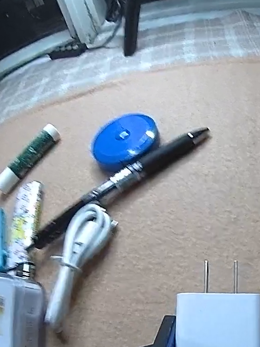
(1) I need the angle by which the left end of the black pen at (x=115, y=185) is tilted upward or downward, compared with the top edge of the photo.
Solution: 32° down.
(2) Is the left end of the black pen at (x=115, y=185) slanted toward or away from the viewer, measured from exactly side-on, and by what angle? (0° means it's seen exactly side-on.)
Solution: 3° toward.
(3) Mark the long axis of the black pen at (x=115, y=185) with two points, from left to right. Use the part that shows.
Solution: (x=26, y=248) and (x=210, y=131)
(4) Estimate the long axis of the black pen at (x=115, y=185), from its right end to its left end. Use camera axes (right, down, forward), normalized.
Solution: [-0.85, 0.51, -0.12]
